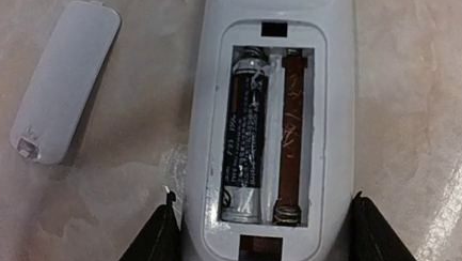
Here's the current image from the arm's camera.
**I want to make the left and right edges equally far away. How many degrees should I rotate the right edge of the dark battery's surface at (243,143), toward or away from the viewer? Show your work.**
Normal (right, down, forward): (-0.12, -0.15, -0.98)
Result: Turn it 5 degrees away from the viewer.

